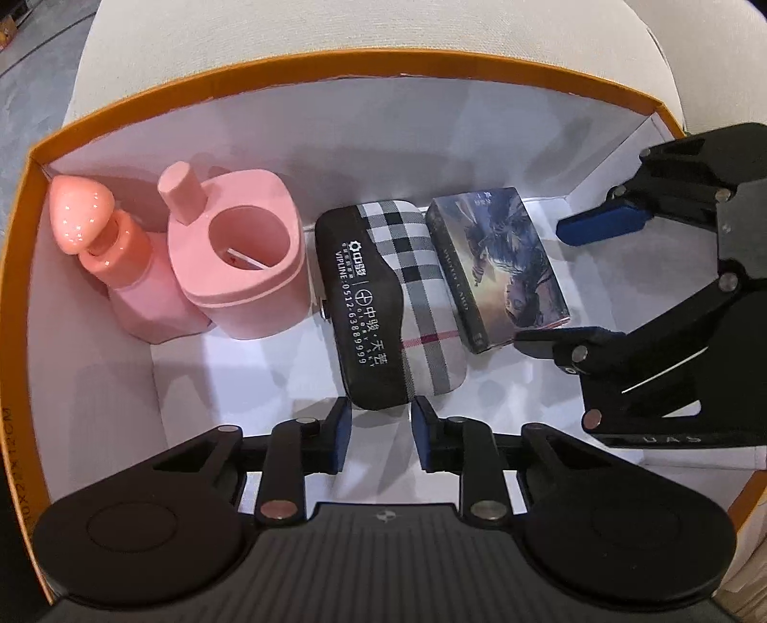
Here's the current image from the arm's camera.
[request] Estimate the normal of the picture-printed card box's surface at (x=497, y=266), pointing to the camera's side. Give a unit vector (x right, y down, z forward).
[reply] [0.13, -0.23, -0.97]
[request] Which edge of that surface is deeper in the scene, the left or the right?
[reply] Right.
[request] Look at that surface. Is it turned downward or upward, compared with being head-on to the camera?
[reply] Up.
